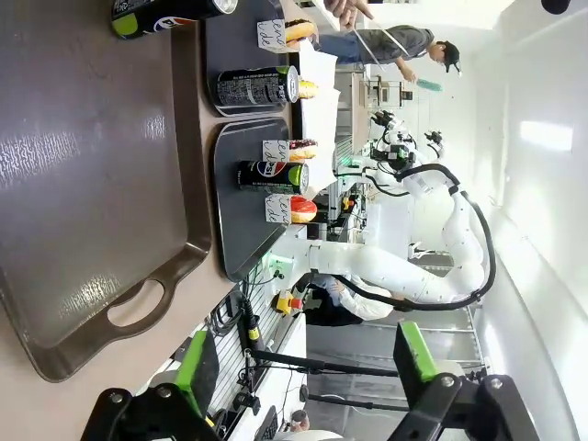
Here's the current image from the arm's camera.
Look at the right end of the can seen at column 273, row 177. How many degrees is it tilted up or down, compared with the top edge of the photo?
8° down
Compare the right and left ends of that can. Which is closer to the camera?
right
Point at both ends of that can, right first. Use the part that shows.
column 308, row 182 and column 237, row 173
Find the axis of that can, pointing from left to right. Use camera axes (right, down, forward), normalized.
(0.89, 0.18, -0.41)
